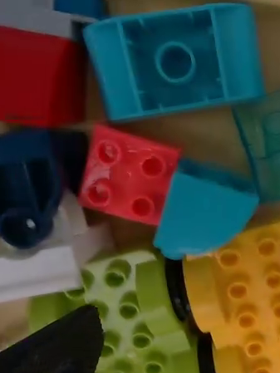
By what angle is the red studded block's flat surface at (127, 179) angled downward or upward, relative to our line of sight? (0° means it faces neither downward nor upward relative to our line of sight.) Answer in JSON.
{"direction": "down", "degrees": 9}

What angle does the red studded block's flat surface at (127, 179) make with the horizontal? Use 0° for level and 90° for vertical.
4°.

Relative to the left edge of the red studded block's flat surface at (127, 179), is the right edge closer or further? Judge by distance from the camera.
Closer.

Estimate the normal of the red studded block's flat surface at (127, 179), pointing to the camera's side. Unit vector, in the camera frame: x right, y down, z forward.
[-0.22, 0.17, -0.96]

